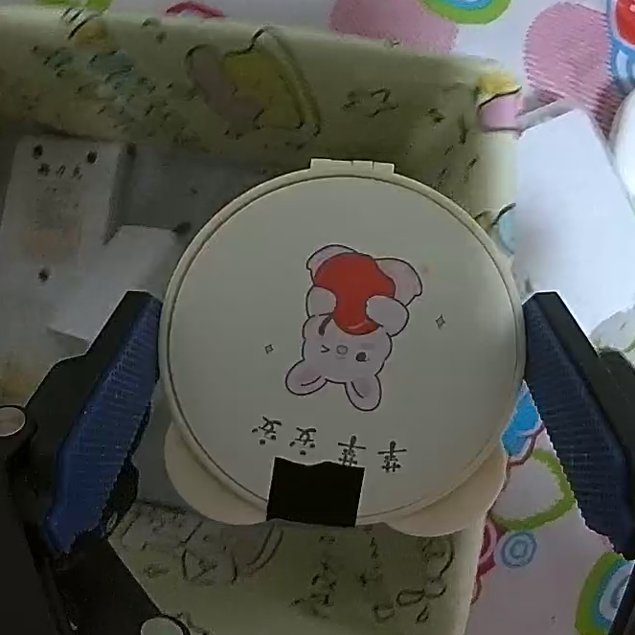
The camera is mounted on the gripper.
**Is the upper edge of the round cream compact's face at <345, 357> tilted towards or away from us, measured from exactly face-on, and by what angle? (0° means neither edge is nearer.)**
6 deg towards us.

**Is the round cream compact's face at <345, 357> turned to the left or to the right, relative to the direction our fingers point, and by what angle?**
0 deg.

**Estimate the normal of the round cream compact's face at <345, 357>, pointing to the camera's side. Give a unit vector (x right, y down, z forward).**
(-0.03, 0.04, -1.00)

